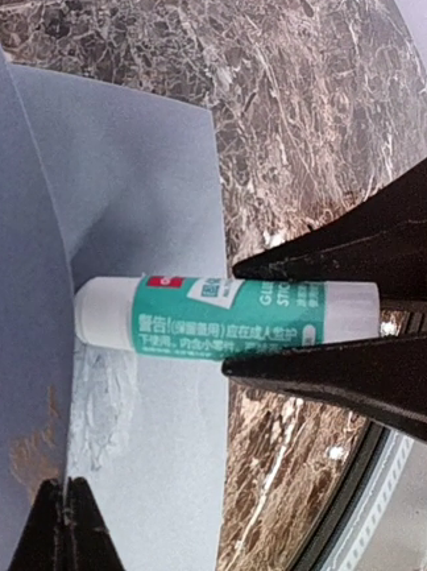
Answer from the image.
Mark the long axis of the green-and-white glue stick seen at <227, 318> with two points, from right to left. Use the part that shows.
<378, 314> and <75, 316>
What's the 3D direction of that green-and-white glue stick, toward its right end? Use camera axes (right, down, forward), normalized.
x=0.98, y=-0.02, z=-0.19
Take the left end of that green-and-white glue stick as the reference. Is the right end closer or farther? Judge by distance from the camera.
Closer.
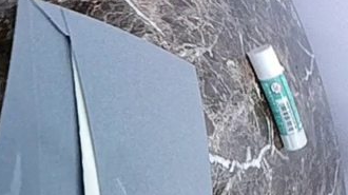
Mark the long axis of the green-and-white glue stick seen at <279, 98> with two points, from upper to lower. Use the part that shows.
<258, 47> and <297, 149>
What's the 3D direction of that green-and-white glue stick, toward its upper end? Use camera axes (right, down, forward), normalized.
x=-0.44, y=-0.88, z=-0.18
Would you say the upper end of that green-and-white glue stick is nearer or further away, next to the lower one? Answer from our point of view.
Nearer.
